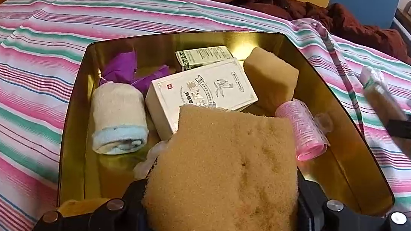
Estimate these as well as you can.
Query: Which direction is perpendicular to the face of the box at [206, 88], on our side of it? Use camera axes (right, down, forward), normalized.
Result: x=0.32, y=-0.30, z=-0.90
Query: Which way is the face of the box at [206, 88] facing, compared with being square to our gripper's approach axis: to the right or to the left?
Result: right
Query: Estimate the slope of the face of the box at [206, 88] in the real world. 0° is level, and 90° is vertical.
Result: 24 degrees
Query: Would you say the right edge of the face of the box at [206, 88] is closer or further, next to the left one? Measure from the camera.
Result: further
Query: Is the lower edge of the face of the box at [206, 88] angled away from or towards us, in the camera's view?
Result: towards
